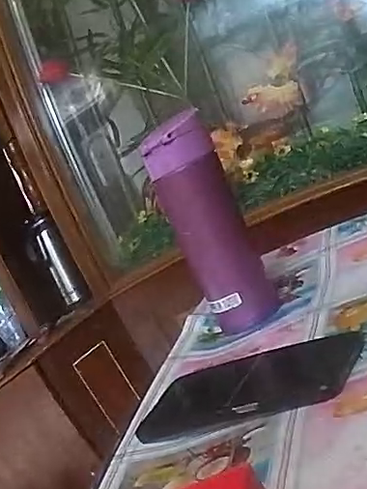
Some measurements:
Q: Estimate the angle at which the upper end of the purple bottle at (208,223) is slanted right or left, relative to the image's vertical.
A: left by 23 deg
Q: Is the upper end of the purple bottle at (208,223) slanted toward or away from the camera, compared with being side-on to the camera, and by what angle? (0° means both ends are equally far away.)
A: toward the camera by 6 deg
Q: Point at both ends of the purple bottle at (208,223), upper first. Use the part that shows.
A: (167,120) and (254,327)
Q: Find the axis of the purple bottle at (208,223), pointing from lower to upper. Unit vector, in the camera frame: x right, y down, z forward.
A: [-0.45, -0.89, -0.11]
